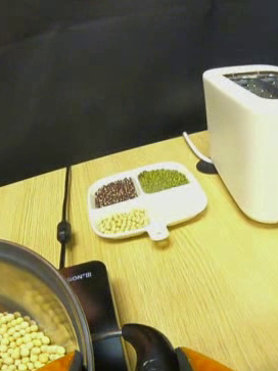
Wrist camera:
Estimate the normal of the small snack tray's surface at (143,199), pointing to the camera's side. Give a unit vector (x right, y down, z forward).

[-0.24, -0.80, -0.54]

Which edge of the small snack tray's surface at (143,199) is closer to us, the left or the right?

the right edge

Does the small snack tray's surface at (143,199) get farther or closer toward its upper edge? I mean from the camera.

farther

